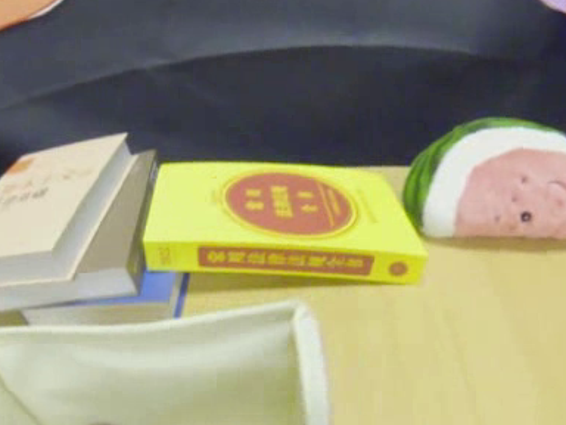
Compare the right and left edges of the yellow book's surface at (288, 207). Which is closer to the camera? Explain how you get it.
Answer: Normal (right, down, forward): x=0.08, y=-0.83, z=-0.55
Result: Left.
